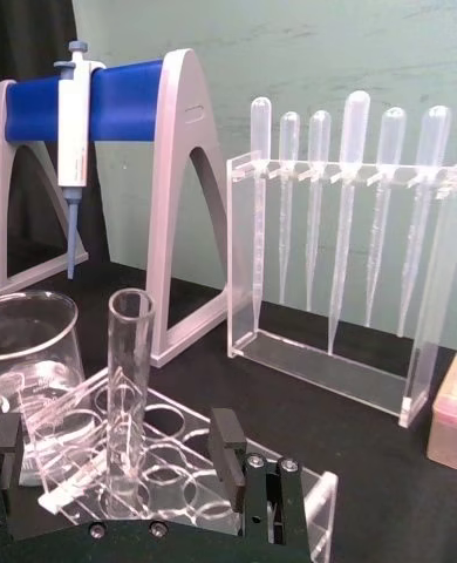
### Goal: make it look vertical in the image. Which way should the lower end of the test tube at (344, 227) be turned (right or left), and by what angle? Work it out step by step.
Ends: lower (331, 353); upper (358, 90)
Result: Turn it right by 6 degrees.

